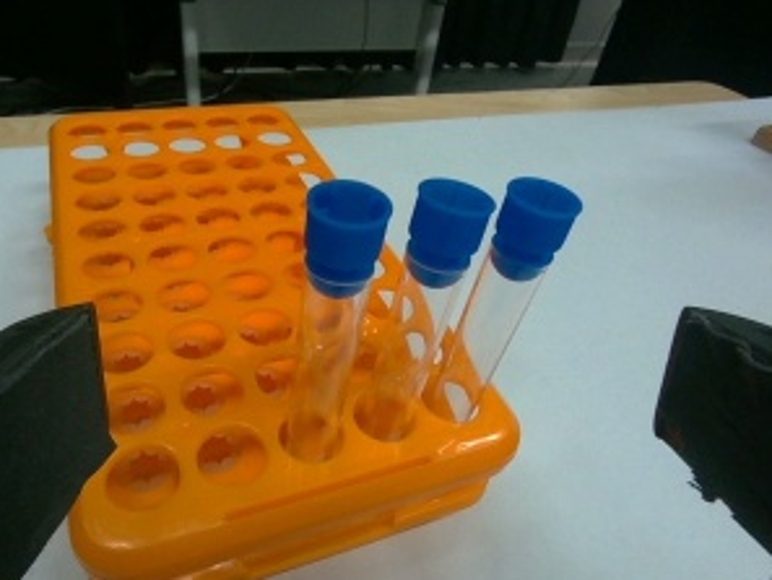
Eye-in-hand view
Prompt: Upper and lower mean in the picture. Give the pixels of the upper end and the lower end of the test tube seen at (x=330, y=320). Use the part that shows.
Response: (x=354, y=181) and (x=307, y=461)

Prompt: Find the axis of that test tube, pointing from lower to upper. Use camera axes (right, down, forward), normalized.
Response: [0.18, -0.74, -0.64]

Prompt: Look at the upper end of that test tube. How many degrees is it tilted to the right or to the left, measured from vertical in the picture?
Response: 10° right.

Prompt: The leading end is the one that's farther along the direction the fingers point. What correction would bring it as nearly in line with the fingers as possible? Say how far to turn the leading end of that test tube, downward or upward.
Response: Turn it 64° up.

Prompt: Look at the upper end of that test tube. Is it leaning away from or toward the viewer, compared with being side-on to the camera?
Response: Toward.

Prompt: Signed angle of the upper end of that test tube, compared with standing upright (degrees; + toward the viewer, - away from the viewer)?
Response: 2

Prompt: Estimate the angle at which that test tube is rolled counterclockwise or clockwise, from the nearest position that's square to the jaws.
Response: 7° CW.

